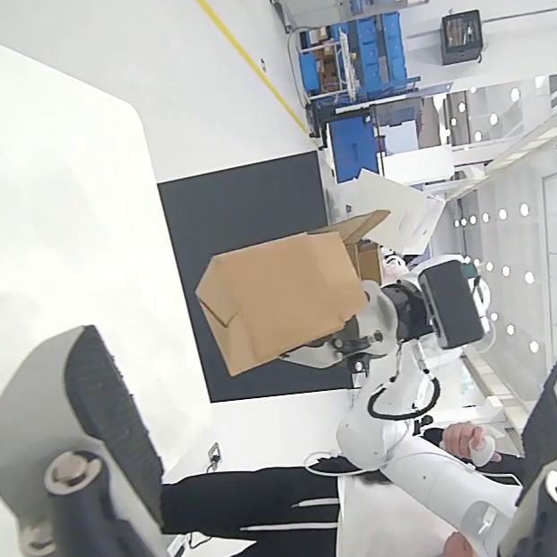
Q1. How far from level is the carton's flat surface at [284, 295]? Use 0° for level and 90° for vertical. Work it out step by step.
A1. Normal (right, down, forward): (0.34, -0.33, -0.88)
Up: (0.95, -0.17, -0.26)
Result: 52°

